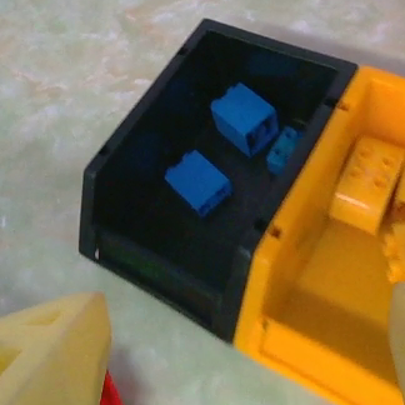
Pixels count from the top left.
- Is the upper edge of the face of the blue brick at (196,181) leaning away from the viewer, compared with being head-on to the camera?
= yes
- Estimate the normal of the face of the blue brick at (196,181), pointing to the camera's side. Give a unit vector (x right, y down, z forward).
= [-0.23, -0.40, -0.89]
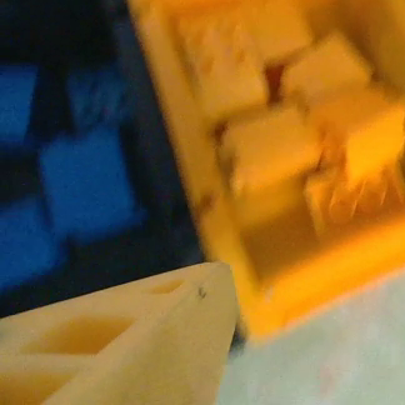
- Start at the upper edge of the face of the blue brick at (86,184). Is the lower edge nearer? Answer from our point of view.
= yes
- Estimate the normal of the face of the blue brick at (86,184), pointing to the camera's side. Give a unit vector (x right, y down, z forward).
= [-0.15, -0.17, -0.97]
